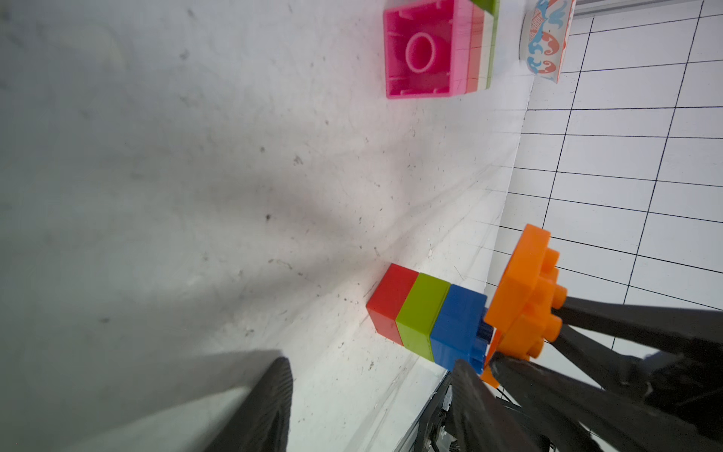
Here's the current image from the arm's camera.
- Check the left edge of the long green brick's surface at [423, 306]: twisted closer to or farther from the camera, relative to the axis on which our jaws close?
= farther from the camera
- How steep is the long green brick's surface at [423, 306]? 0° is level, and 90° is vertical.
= 89°
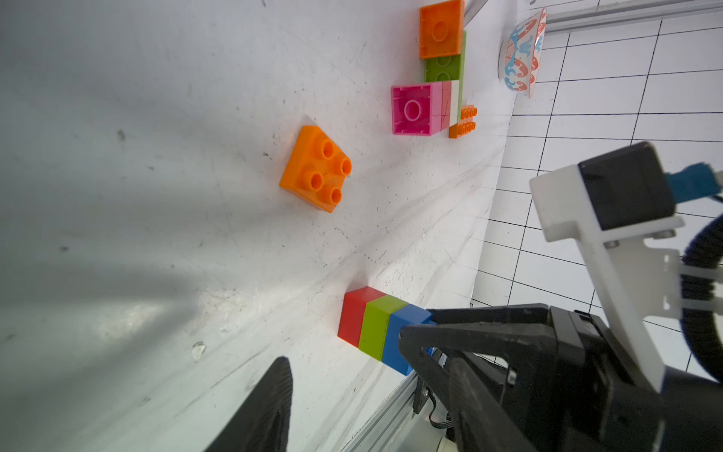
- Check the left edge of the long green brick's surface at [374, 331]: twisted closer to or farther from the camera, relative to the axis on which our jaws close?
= farther from the camera
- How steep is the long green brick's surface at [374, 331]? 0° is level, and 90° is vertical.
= 83°
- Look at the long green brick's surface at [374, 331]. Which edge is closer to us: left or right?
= the right edge
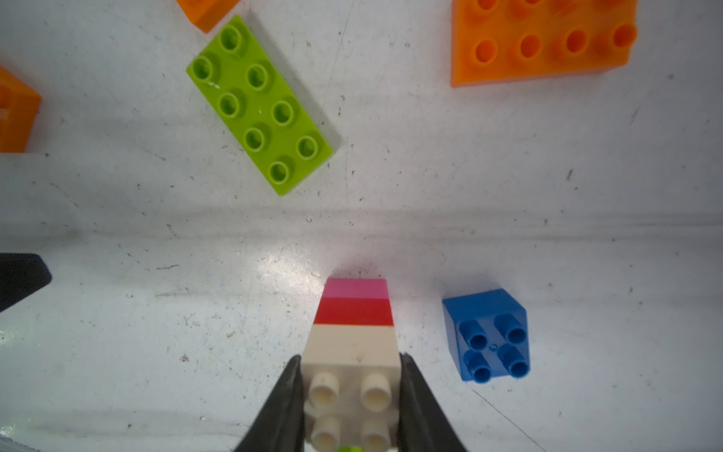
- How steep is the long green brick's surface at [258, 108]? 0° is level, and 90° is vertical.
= 1°
